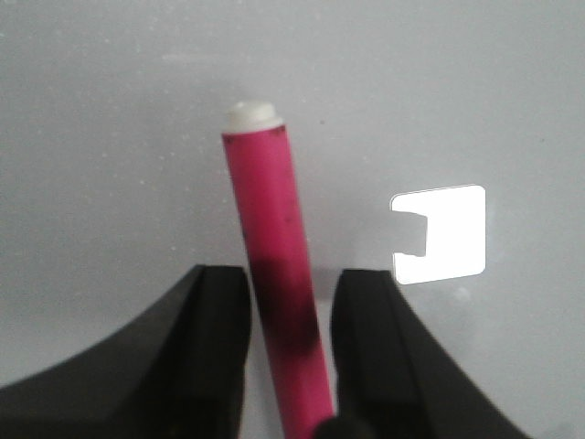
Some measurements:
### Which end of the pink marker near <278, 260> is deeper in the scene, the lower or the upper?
Lower

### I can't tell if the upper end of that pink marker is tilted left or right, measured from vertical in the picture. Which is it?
Left

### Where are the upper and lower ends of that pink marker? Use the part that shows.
<250, 101> and <309, 438>

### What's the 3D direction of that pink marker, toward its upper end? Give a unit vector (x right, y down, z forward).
x=-0.15, y=-0.92, z=-0.36

